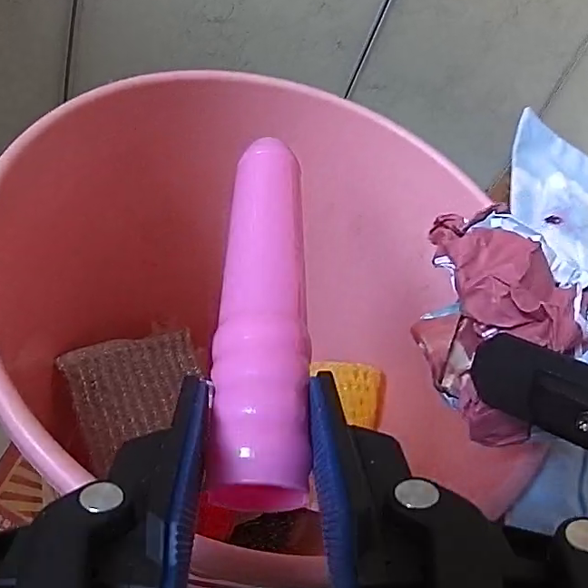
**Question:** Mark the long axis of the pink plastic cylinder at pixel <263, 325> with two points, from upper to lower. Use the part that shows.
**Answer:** <269, 138> and <256, 511>

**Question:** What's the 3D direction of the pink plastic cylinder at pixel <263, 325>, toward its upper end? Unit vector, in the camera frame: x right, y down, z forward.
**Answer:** [-0.01, -0.78, 0.63]

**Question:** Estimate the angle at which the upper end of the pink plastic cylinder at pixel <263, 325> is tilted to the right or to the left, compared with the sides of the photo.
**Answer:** 2° right

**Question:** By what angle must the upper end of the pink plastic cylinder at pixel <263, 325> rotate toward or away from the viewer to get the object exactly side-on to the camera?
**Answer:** Turn it 41° toward the viewer

